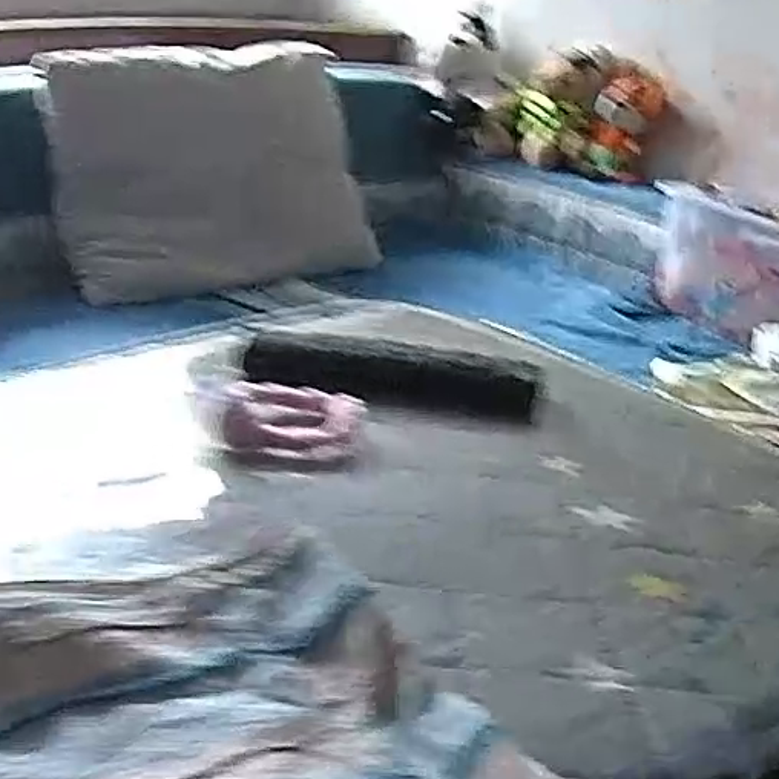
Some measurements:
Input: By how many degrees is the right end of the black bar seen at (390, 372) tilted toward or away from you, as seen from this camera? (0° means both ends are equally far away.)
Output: 4 deg toward me
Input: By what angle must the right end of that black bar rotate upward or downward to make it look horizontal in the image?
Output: Turn it 9 deg upward
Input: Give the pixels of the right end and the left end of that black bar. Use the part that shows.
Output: (542, 399) and (238, 349)
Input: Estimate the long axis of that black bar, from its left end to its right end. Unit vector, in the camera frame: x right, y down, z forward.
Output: [0.98, 0.18, -0.07]
